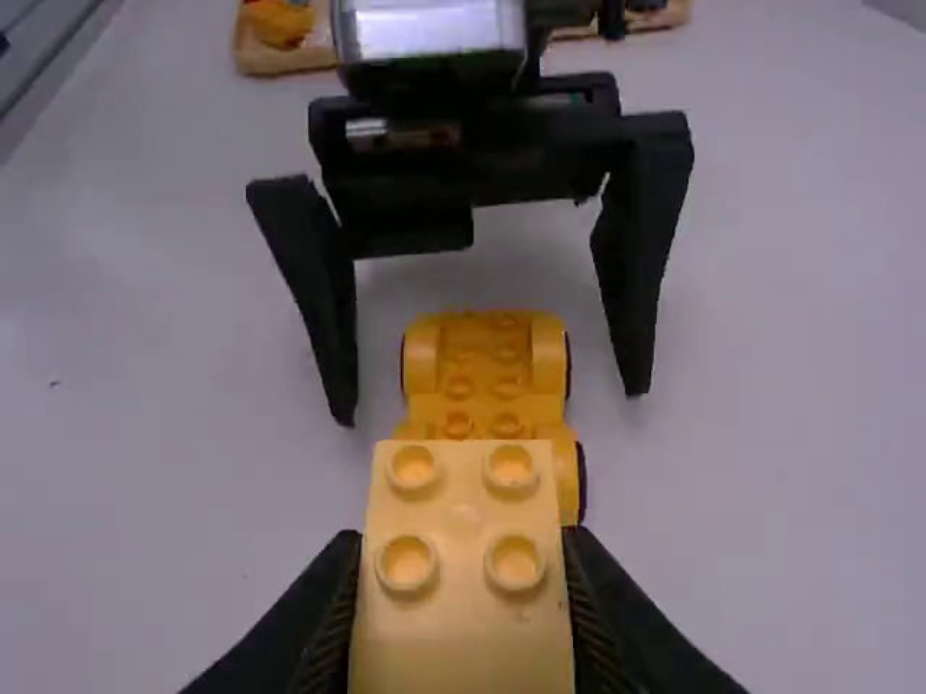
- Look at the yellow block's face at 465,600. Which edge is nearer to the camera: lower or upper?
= Lower
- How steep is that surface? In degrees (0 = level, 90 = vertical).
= 3°
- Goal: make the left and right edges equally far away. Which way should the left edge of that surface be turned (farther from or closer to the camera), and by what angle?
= Turn it 2° closer to the camera
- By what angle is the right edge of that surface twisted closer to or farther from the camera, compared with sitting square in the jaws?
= 1° closer
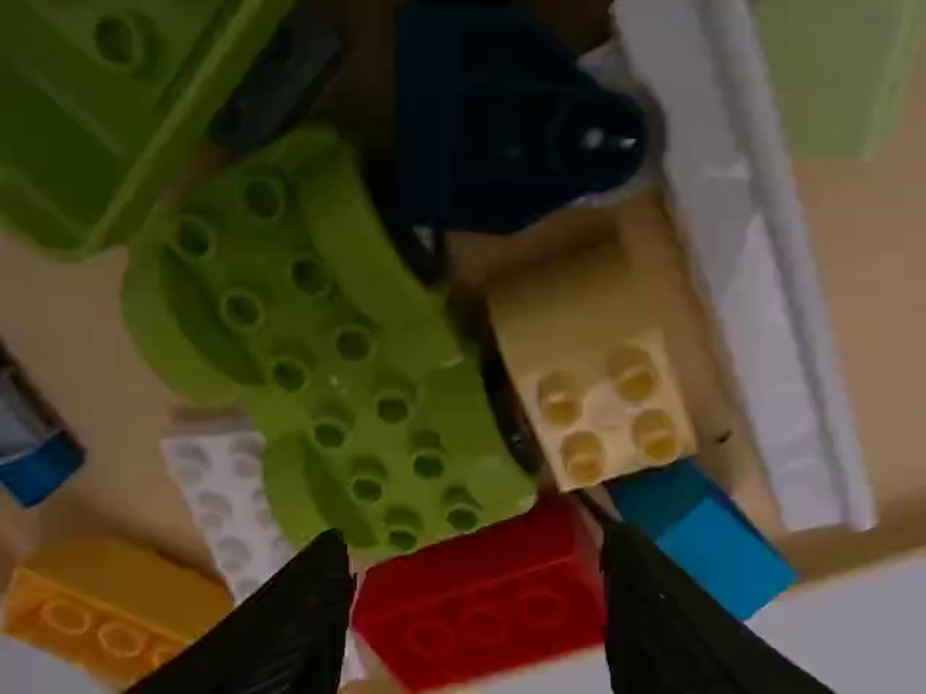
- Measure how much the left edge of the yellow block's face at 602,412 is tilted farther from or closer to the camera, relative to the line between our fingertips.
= 4° farther
